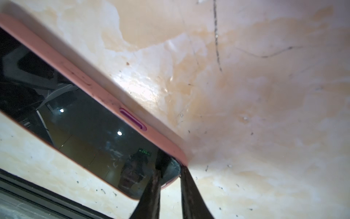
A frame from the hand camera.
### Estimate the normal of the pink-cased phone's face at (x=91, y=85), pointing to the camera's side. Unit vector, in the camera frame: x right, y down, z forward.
x=0.63, y=-0.61, z=-0.48

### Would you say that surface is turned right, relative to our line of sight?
Yes.

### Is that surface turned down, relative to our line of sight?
No.

